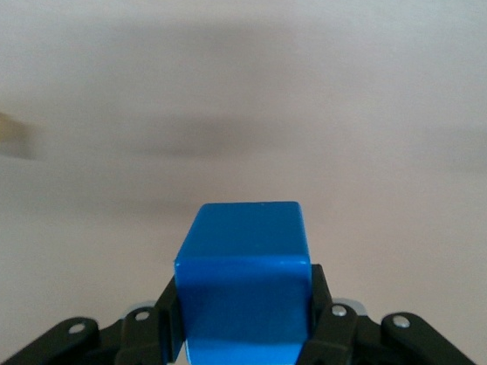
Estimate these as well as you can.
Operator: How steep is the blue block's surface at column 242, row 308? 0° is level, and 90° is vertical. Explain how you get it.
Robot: Normal (right, down, forward): x=-0.11, y=0.29, z=-0.95
Up: x=-0.17, y=0.48, z=-0.86
Result: 12°
